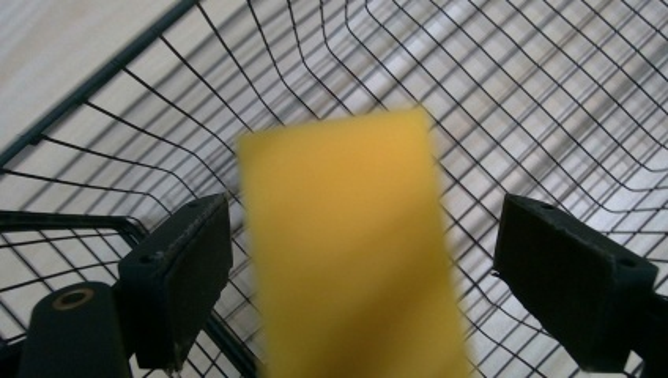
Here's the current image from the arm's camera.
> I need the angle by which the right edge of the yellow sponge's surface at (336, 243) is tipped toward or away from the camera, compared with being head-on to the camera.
Away from the camera by 2°.
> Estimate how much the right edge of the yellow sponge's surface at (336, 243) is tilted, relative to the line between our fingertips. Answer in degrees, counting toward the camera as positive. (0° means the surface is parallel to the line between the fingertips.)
-2
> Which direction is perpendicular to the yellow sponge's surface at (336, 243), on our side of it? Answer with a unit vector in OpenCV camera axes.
x=0.04, y=-0.18, z=-0.98
